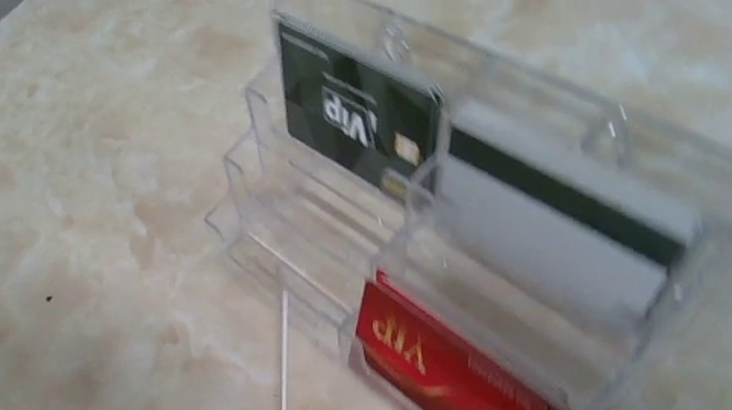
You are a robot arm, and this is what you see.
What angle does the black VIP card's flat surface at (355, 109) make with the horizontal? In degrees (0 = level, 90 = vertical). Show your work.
Normal (right, down, forward): x=-0.69, y=0.45, z=-0.57
Up: x=-0.15, y=-0.63, z=-0.76
Result: 76°
